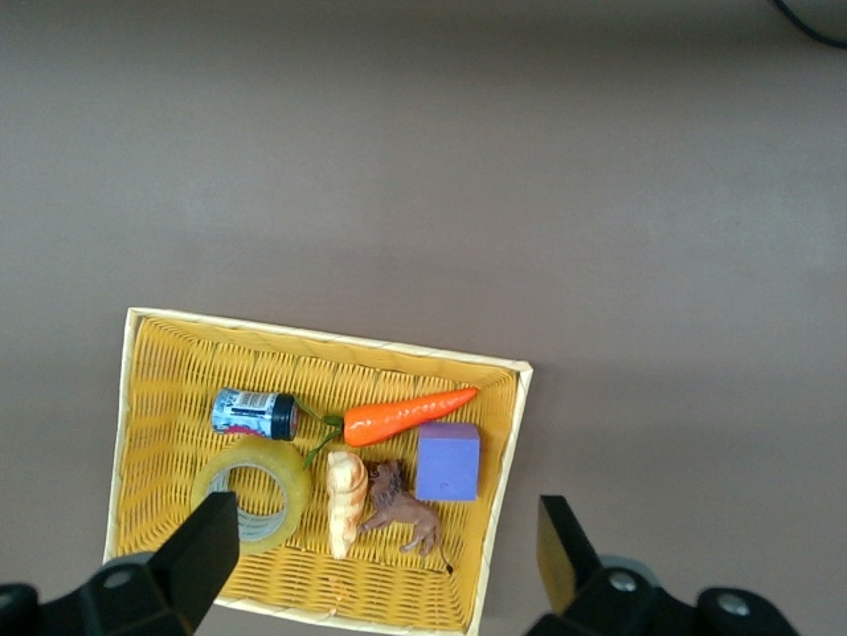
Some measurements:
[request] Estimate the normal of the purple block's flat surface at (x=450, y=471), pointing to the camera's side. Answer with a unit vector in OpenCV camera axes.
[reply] [-0.08, 0.06, -1.00]
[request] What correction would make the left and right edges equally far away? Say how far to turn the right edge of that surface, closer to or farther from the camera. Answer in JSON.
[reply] {"turn": "farther", "degrees": 2}
